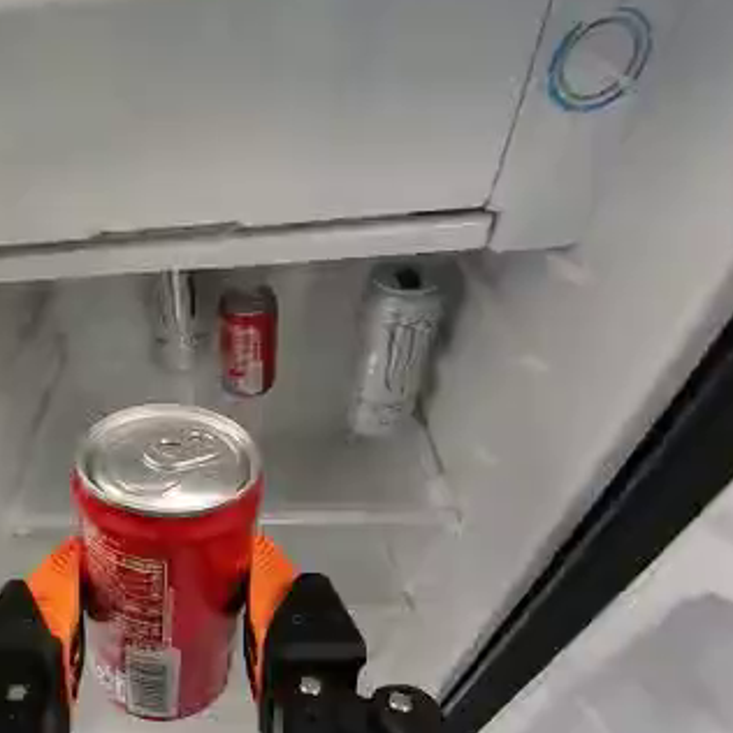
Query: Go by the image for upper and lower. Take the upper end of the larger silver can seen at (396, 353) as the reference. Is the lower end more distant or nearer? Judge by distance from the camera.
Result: More distant.
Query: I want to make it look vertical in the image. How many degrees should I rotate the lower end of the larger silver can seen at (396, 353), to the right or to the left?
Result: Turn it 12° right.
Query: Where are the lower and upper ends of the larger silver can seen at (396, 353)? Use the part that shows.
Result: (379, 437) and (414, 263)
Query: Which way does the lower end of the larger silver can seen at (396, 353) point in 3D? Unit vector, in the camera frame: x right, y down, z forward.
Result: x=-0.11, y=0.82, z=0.57
